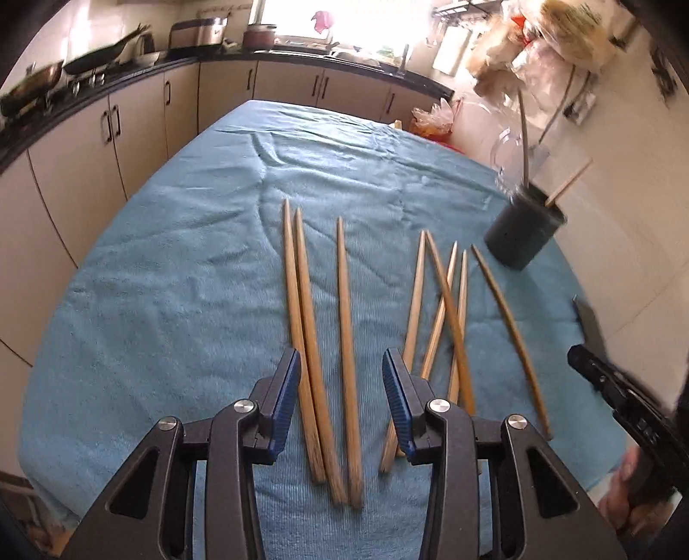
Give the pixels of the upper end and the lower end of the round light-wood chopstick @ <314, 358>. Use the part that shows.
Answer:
<297, 208> and <339, 504>
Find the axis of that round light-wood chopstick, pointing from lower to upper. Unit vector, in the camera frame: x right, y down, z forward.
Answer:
[-0.18, -0.77, 0.61]
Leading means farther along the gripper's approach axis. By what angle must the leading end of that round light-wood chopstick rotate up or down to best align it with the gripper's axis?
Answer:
Turn it down by 38 degrees
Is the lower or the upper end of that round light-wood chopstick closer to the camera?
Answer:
The lower end
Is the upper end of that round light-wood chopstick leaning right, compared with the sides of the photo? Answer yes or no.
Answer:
No
